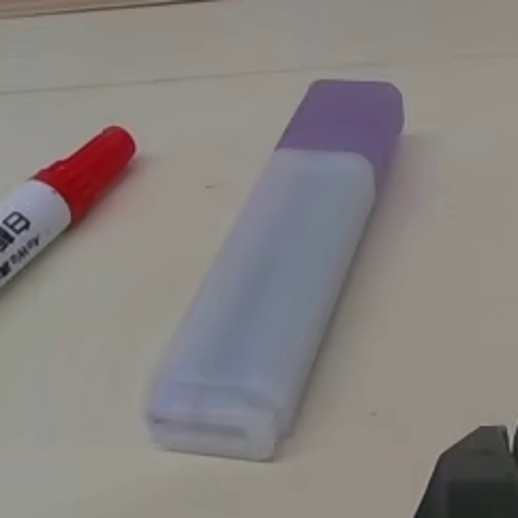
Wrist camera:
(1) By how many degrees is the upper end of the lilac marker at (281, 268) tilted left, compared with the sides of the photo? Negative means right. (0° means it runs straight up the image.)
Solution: -24
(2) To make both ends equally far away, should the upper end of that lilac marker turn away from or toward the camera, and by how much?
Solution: Turn it 44° toward the camera
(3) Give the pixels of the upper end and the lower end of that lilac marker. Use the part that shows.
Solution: (368, 73) and (196, 460)
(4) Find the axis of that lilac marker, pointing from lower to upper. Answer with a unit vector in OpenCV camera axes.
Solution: x=0.32, y=-0.68, z=0.66
